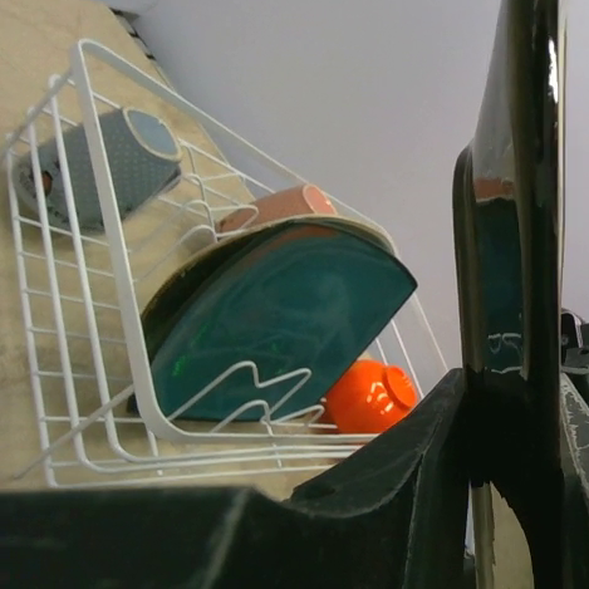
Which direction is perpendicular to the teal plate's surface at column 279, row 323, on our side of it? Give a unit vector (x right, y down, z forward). [0.51, 0.58, -0.64]
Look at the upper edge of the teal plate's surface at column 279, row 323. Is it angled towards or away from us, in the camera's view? towards
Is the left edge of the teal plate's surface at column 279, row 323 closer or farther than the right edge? closer
